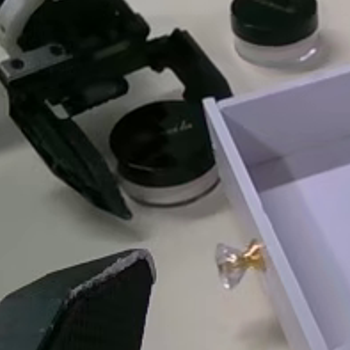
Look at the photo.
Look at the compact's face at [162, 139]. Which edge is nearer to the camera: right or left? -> the right edge
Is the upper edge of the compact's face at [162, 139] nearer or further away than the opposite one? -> further away
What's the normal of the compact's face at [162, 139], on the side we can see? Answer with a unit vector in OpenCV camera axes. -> x=-0.22, y=-0.69, z=-0.69
